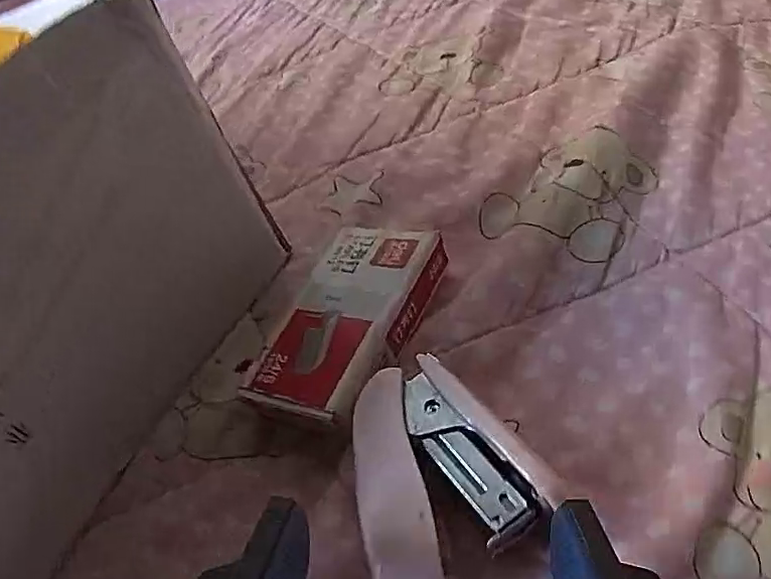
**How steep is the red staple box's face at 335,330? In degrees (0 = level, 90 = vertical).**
4 degrees

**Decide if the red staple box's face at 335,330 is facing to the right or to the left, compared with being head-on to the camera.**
to the left

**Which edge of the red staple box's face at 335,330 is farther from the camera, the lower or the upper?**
the upper edge

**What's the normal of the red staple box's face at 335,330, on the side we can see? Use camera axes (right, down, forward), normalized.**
[-0.32, -0.65, -0.68]

